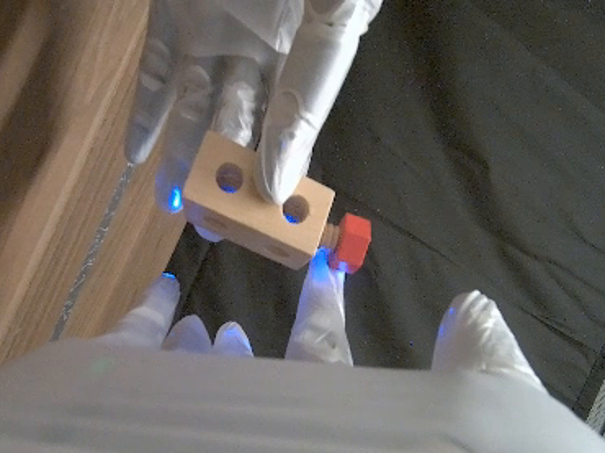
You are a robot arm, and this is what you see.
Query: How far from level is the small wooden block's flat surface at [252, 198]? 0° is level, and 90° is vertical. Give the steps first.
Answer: Normal (right, down, forward): [0.24, -0.29, -0.93]
Up: [0.89, 0.45, 0.02]
Result: 86°
